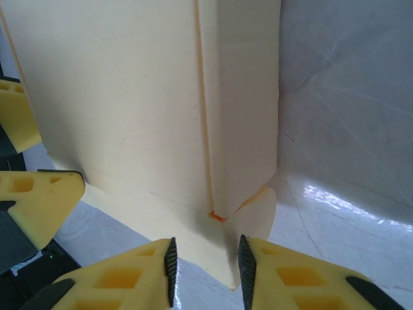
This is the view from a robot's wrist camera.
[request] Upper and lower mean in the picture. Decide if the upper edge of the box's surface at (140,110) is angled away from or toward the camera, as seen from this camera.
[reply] toward
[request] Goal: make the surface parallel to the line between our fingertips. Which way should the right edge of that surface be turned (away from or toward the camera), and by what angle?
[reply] turn it 38° away from the camera
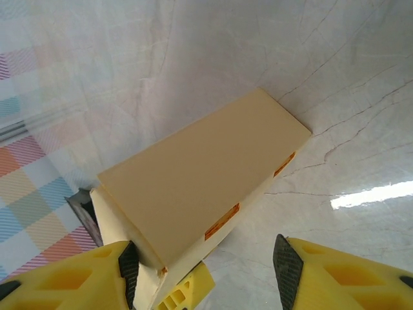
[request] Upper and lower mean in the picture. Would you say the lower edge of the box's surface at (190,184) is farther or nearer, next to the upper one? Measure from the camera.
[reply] nearer
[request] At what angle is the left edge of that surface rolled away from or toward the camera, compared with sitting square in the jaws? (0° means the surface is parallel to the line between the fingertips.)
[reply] 13° toward
